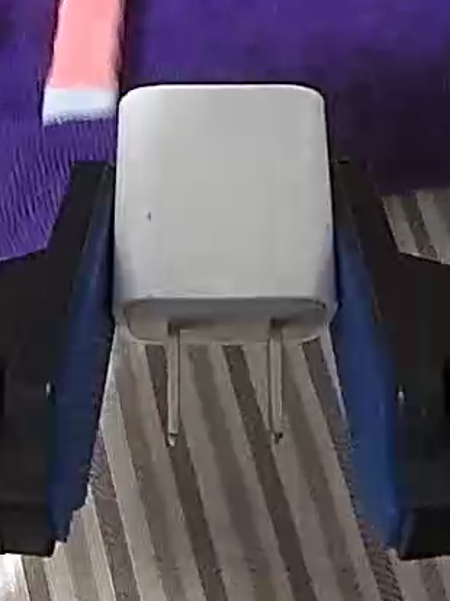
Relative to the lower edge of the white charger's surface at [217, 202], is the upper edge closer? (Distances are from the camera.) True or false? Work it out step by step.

Normal (right, down, forward): (0.00, -0.21, -0.98)
Result: false

